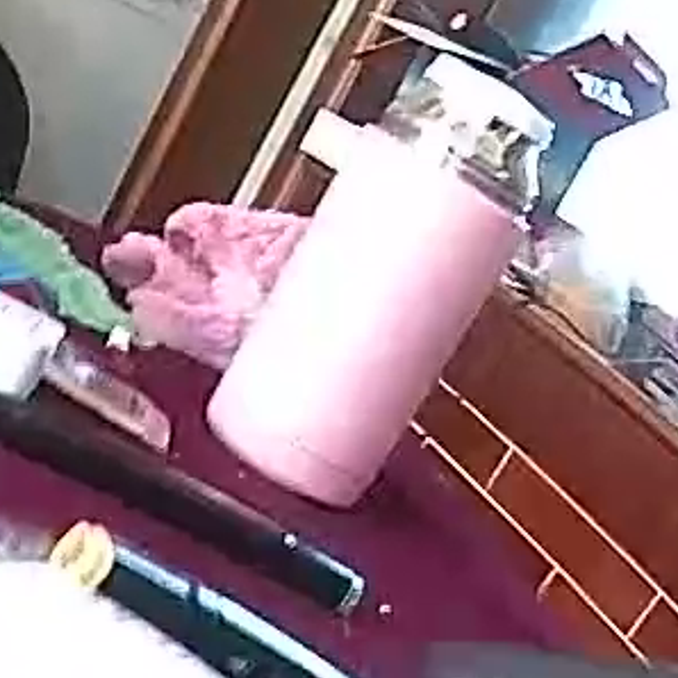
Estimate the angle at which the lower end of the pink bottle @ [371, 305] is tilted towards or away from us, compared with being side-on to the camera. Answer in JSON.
{"direction": "away", "degrees": 6}
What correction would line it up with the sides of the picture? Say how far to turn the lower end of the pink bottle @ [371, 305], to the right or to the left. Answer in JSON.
{"turn": "right", "degrees": 30}
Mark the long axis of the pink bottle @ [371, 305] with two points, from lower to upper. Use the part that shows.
[269, 480] and [468, 131]
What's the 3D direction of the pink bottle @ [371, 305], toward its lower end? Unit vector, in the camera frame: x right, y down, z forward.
x=-0.51, y=0.85, z=0.14
